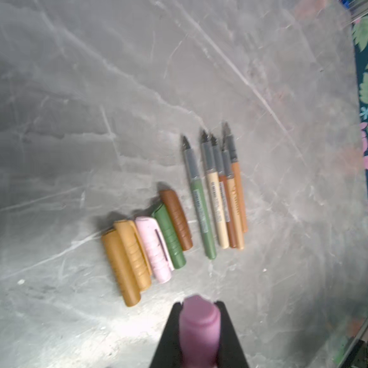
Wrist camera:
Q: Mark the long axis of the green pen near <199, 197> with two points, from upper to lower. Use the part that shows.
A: <185, 135> and <212, 259>
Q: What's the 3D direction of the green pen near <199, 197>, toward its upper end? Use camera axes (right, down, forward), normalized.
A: [-0.23, -0.97, -0.03]
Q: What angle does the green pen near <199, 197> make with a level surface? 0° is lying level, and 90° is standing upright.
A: 1°
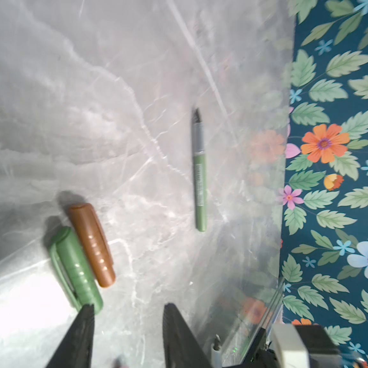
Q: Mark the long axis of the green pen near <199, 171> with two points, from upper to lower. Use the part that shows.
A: <197, 108> and <201, 231>
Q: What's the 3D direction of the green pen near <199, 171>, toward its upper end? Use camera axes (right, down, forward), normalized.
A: [-0.06, -0.98, -0.18]
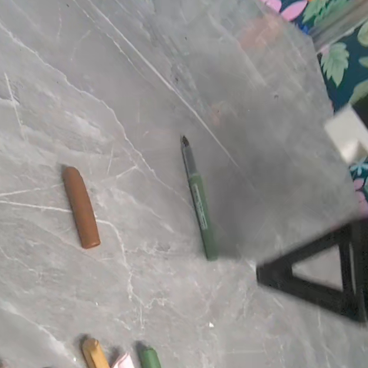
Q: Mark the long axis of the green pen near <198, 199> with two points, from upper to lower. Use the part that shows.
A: <183, 136> and <213, 260>
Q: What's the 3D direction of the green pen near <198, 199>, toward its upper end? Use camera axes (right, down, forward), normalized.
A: [-0.25, -0.91, 0.32]
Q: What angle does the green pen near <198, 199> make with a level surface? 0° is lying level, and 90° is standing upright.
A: 1°
